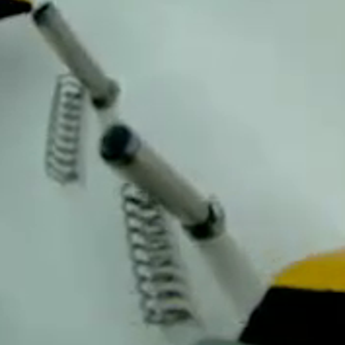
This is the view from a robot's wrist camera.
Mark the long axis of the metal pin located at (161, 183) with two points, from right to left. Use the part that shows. (221, 231) and (105, 131)
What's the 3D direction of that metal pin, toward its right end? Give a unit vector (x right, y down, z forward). [0.44, 0.40, 0.80]
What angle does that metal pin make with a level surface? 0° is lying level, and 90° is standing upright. 89°
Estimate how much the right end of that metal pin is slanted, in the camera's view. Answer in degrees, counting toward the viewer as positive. -55
